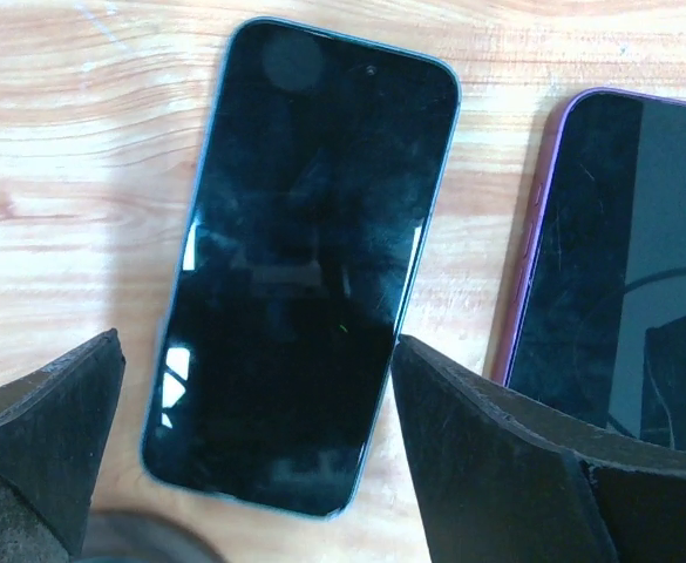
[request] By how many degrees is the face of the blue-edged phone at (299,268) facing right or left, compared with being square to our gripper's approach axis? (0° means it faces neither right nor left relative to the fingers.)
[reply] 0°
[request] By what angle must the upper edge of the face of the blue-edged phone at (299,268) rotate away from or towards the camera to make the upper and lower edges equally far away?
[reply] Turn it 4° away from the camera
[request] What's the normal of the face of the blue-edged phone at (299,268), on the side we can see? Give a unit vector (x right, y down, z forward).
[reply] (0.16, 0.10, -0.98)
